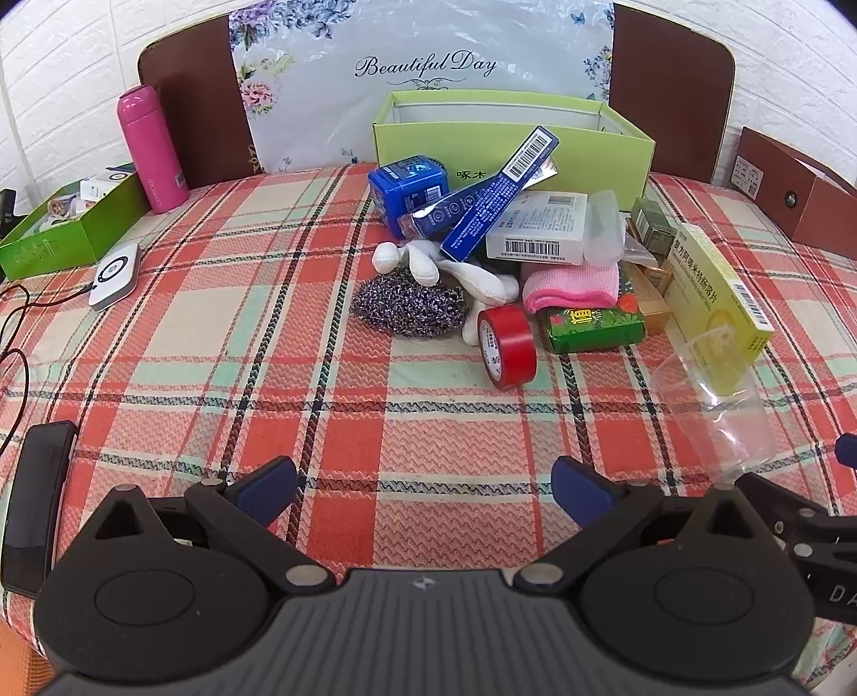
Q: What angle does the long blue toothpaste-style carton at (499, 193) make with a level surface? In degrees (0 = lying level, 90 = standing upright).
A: 39°
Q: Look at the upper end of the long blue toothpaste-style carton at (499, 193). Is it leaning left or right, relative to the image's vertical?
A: right
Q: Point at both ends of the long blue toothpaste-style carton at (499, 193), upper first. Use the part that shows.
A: (550, 131) and (450, 257)
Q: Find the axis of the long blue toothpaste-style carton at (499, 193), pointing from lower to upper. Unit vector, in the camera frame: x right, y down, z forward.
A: x=0.60, y=-0.78, z=-0.17
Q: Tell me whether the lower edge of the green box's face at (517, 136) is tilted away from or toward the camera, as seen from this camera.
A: away from the camera
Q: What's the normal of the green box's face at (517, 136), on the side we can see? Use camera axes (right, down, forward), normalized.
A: x=-0.02, y=0.77, z=-0.64
